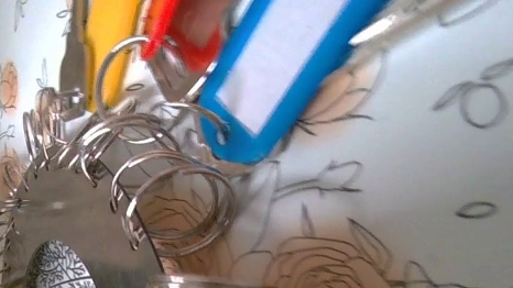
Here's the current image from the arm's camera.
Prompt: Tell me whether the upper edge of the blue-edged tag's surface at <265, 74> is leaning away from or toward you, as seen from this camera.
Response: away

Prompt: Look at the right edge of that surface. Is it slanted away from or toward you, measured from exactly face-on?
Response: toward

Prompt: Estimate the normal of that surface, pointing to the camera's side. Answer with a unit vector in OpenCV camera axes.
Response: x=-0.60, y=-0.09, z=-0.80

